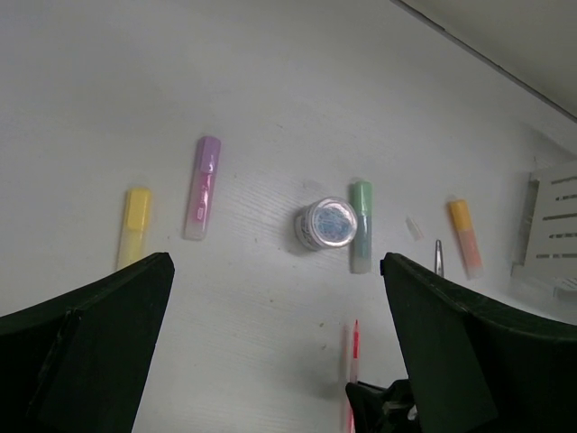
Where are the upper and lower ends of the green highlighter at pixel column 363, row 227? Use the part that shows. column 363, row 180 and column 362, row 273
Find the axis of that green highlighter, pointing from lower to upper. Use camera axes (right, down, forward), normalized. [0.02, -1.00, 0.08]
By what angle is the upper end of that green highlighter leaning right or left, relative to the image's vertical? 0°.
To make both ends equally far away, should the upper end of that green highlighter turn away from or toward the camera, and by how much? Turn it toward the camera by 3°.
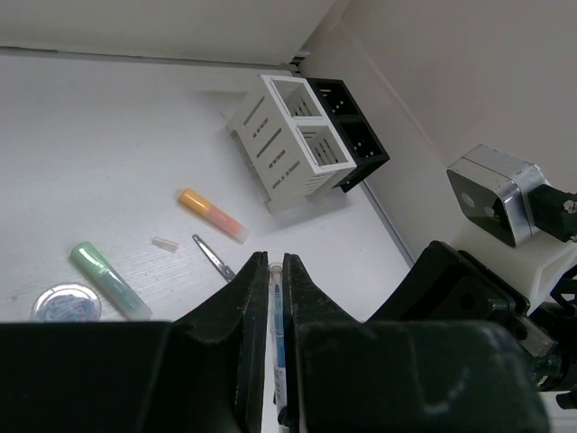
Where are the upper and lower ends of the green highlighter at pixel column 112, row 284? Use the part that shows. column 76, row 246 and column 146, row 321
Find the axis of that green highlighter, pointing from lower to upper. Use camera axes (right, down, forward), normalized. [-0.65, -0.76, -0.09]
